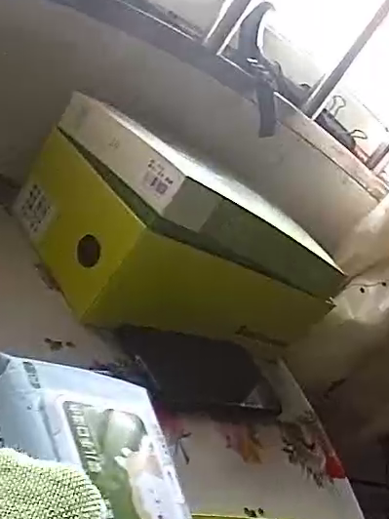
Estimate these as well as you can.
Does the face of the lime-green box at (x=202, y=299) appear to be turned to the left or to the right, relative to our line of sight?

to the right

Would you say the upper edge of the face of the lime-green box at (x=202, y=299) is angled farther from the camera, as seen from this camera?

no

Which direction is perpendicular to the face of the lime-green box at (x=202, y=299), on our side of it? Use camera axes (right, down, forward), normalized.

(0.48, 0.66, -0.58)

